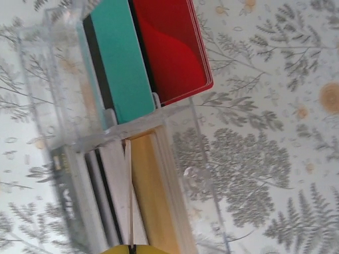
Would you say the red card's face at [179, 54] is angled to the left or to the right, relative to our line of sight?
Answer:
Left
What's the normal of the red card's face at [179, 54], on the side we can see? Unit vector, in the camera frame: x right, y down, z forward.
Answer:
[-0.39, 0.11, -0.92]
